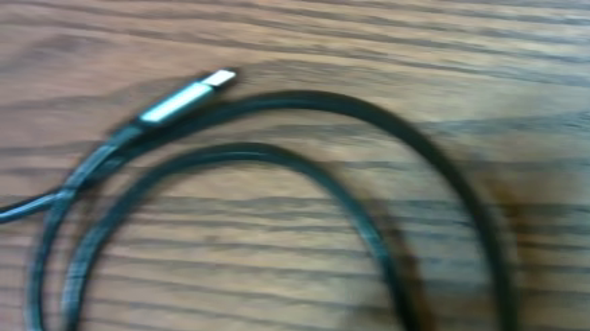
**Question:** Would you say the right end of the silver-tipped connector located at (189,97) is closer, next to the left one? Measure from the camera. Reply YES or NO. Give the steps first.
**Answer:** Ends: right (235,71); left (141,124)
Axis, left to right (right, down, forward): (0.81, -0.41, -0.42)
Result: YES

